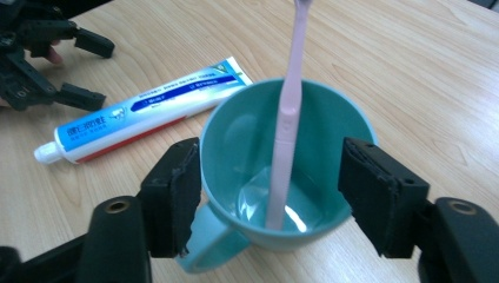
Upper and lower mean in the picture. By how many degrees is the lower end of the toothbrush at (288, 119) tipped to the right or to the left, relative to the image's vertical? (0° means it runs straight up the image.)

8 degrees left

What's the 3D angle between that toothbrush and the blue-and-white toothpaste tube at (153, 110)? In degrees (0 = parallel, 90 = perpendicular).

66 degrees

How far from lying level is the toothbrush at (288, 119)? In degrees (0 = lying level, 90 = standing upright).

48 degrees

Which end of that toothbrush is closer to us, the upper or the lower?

upper

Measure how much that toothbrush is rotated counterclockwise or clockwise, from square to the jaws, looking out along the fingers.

4 degrees CW

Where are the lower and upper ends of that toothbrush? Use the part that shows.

(273, 229) and (303, 0)

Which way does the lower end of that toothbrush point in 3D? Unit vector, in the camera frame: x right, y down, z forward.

[-0.08, 0.95, 0.31]

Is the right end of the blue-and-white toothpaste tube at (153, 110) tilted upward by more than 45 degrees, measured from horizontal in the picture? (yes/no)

no

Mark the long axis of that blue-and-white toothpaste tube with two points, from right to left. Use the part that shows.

(247, 71) and (37, 160)

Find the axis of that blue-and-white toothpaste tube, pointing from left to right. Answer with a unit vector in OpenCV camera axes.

[0.85, -0.44, 0.28]

